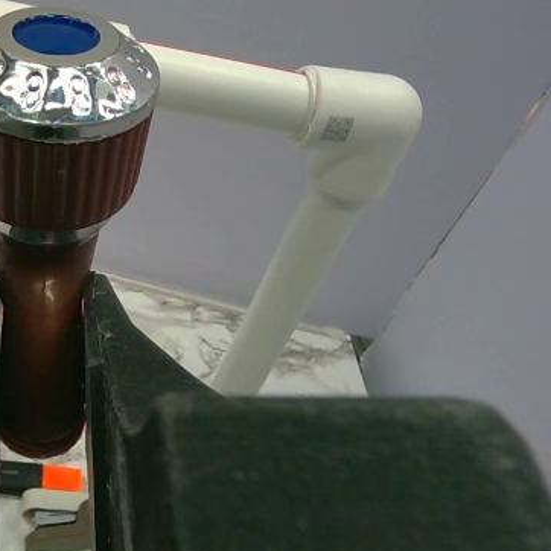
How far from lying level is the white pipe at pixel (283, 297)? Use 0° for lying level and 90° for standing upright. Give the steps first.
Ends: lower (228, 396); upper (339, 196)
Axis, upper to lower (right, down, forward): (-0.38, 0.73, 0.57)
Up: (0.39, -0.74, -0.55)
Result: 89 deg
